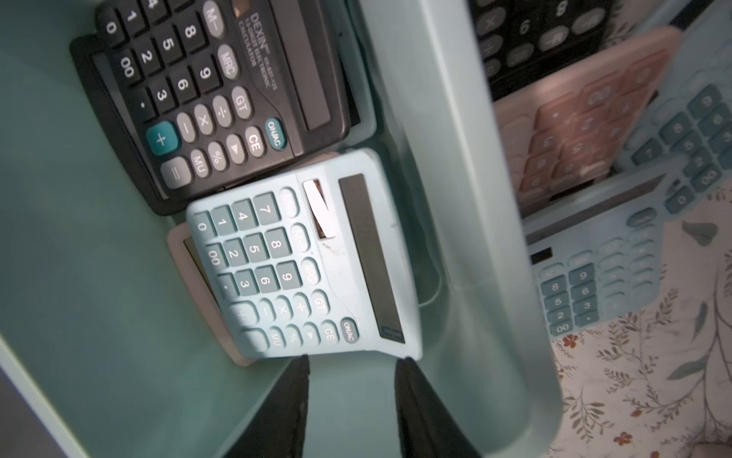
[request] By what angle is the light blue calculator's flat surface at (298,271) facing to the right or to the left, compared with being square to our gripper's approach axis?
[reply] left by 14 degrees
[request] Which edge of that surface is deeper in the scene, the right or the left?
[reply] left
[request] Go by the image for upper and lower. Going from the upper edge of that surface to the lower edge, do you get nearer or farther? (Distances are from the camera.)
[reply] farther
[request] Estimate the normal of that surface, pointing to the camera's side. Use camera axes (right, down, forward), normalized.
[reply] x=-0.21, y=0.31, z=-0.93
